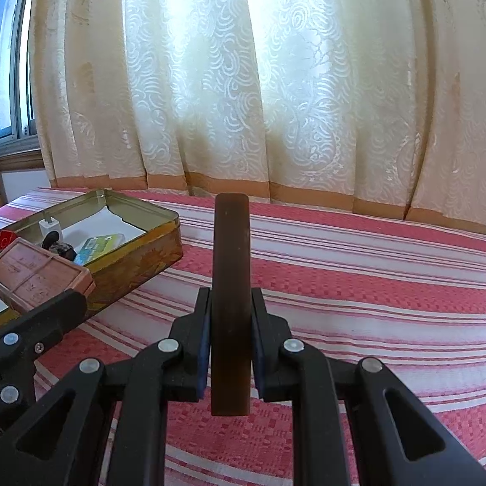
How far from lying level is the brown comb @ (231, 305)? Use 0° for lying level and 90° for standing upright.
42°
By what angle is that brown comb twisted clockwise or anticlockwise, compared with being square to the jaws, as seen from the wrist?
clockwise by 1°
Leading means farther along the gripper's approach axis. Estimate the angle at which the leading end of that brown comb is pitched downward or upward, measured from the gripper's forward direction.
up by 55°
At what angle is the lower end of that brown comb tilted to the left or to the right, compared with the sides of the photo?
left by 1°
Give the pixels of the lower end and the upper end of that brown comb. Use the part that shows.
(230, 415) and (232, 193)
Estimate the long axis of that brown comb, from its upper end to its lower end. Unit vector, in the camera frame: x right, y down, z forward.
[0.01, 0.96, -0.30]
